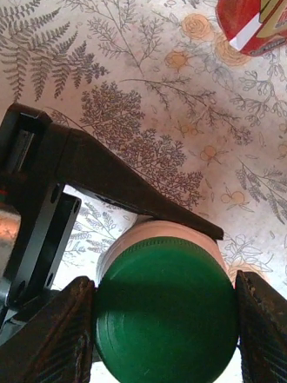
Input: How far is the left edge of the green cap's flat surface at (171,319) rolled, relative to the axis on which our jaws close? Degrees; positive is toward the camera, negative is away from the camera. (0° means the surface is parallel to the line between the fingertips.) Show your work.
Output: Normal (right, down, forward): [0.01, -0.11, -0.99]
Line between the fingertips: [1.00, -0.02, -0.06]
Result: 4
